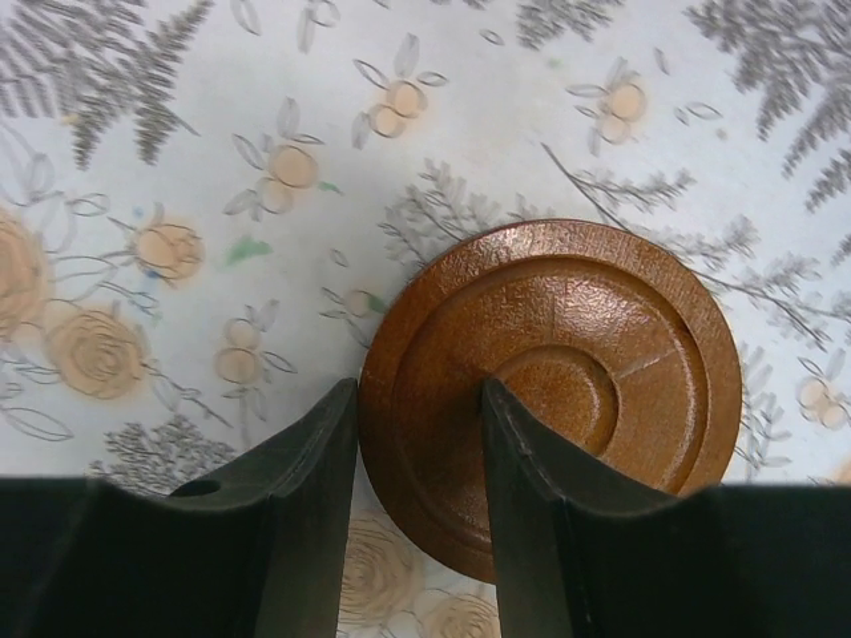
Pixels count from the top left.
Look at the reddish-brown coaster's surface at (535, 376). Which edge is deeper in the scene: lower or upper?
lower
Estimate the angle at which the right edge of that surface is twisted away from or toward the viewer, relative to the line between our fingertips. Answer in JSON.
{"direction": "toward", "degrees": 1}
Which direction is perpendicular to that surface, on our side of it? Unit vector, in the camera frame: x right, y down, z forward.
(-0.02, 0.15, -0.99)
